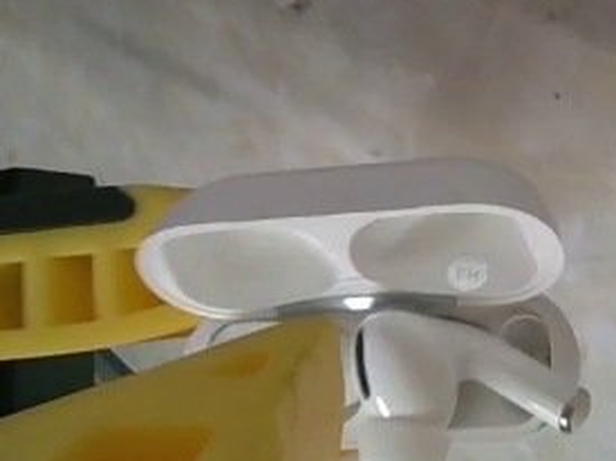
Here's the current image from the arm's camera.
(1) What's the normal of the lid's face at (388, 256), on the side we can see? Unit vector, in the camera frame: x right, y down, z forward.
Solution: x=-0.23, y=0.71, z=-0.67
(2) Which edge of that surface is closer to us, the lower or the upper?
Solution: Upper
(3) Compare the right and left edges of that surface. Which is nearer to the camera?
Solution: Right
